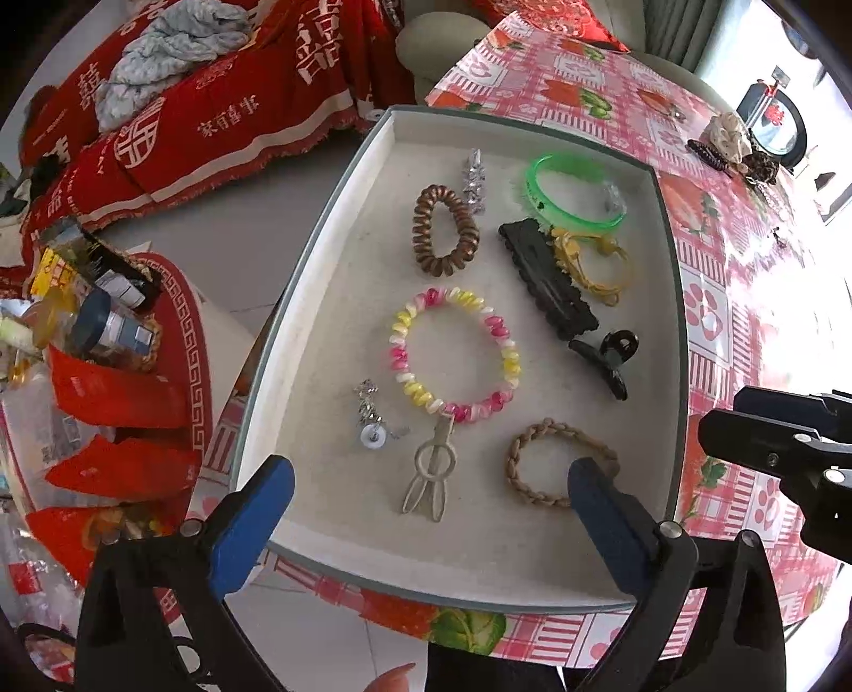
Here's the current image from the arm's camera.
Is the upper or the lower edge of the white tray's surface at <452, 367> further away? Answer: Upper.
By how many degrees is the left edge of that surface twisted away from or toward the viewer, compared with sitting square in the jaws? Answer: Away by 3°.
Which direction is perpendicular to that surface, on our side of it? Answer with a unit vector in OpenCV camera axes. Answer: x=-0.05, y=-0.31, z=-0.95
